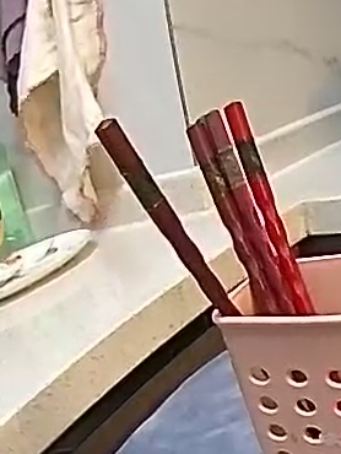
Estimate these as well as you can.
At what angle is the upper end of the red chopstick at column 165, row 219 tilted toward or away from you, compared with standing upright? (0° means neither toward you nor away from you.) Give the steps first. Ends: upper column 102, row 121; lower column 232, row 317
Axis, lower to upper (right, down, forward): x=-0.53, y=-0.75, z=-0.39
Up: x=-0.29, y=-0.93, z=-0.22
Result: toward by 12 degrees
